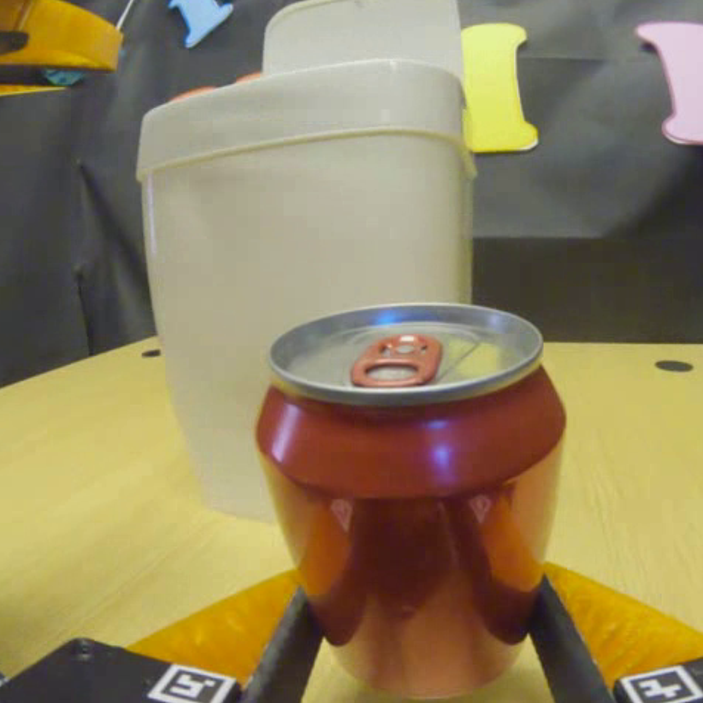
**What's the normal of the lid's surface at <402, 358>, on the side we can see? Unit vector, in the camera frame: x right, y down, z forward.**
[-0.11, -0.92, -0.37]

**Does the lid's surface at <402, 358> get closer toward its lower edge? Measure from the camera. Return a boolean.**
true

